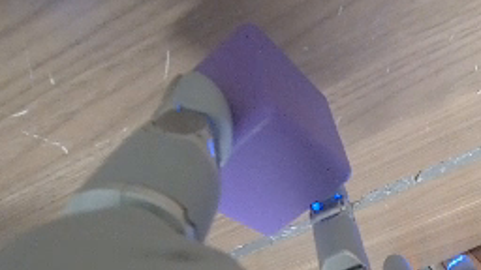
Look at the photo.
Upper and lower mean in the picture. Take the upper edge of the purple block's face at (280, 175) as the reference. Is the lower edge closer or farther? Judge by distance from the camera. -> farther
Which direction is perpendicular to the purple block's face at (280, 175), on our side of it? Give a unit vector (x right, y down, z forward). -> x=0.06, y=0.58, z=-0.81
